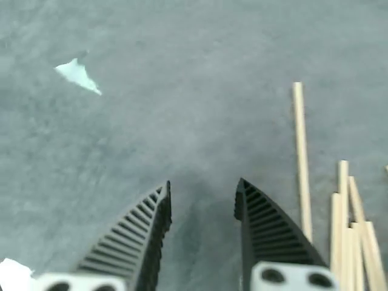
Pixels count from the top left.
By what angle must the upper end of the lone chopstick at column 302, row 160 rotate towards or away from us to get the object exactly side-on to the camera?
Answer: Turn it 16 degrees towards us.
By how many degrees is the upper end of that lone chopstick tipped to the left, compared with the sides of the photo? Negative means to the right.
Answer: 4
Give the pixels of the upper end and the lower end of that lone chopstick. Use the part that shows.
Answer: column 297, row 81 and column 308, row 242
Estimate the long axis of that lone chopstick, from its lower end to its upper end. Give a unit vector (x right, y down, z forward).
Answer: (0.06, -0.95, 0.31)
